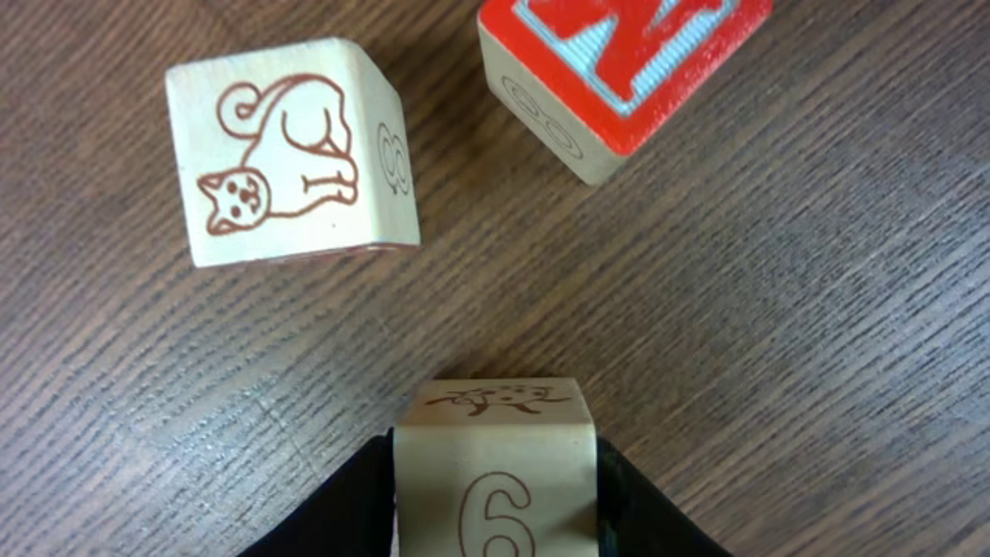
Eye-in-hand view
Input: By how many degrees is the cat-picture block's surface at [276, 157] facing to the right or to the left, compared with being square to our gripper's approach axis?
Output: to the left by 4°
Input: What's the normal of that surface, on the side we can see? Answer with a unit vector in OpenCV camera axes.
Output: (-0.06, 0.05, -1.00)
